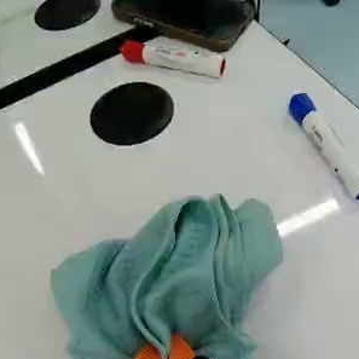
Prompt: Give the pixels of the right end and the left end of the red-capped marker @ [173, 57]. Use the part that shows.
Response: [225, 66] and [120, 49]

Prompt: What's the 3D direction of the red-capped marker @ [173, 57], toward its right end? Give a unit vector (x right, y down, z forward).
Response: [0.93, 0.25, -0.28]

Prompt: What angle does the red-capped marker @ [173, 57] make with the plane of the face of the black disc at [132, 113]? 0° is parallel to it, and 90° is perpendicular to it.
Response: 0°.

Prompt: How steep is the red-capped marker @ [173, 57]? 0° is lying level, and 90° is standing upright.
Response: 0°.

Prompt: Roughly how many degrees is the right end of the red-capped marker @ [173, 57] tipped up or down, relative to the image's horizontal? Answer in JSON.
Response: {"direction": "down", "degrees": 10}

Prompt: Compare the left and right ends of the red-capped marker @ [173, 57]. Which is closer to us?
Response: The right end.

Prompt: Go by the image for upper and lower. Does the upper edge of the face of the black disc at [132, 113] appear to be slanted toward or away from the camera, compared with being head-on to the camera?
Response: Away.

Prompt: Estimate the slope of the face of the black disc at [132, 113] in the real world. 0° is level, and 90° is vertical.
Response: 1°.

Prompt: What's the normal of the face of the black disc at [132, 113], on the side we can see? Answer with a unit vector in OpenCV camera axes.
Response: [-0.06, -0.66, -0.75]

